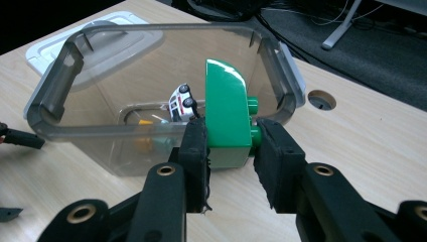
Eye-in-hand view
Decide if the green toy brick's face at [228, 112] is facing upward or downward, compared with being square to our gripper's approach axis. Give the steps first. Normal (right, down, forward): (-0.02, -0.43, -0.90)
Fingers: (-0.01, -0.31, 0.95)
Result: upward
